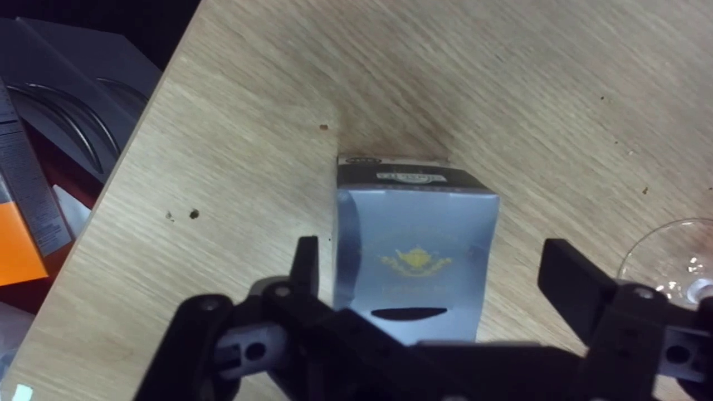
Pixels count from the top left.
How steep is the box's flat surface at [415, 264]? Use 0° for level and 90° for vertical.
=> 4 degrees.
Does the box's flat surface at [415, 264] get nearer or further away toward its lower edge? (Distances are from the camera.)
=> Further away.
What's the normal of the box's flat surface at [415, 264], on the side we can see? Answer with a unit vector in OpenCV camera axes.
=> x=0.06, y=0.24, z=-0.97
